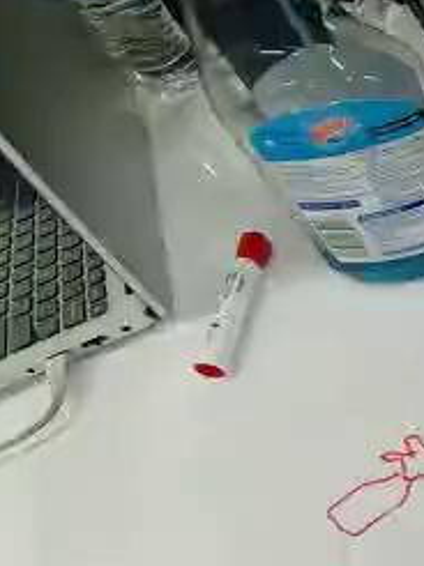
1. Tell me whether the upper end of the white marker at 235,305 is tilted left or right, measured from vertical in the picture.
Right
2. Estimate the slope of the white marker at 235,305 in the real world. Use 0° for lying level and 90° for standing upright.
1 degree
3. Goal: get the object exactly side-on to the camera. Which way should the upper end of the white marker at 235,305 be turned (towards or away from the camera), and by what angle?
Turn it towards the camera by 37 degrees
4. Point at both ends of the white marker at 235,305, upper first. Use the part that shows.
262,233 and 209,377
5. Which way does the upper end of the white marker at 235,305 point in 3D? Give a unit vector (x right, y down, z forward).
(0.29, -0.74, 0.61)
